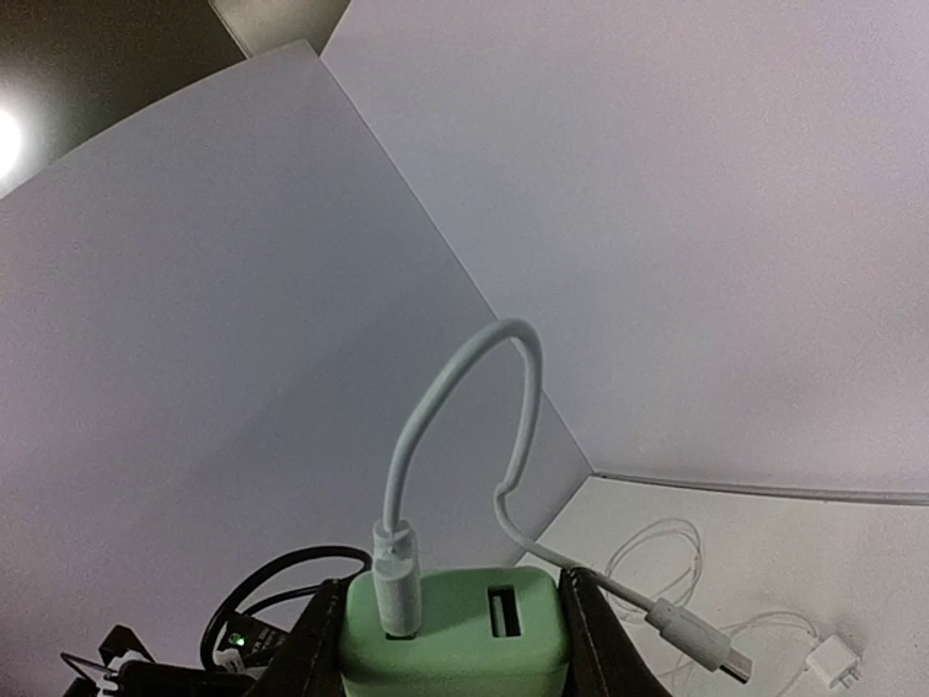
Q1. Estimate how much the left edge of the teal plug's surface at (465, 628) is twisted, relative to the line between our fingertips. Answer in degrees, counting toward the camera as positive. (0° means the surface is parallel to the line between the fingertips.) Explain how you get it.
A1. Normal (right, down, forward): [0.00, -0.82, -0.57]
Line between the fingertips: [1.00, -0.02, 0.03]
Result: 0

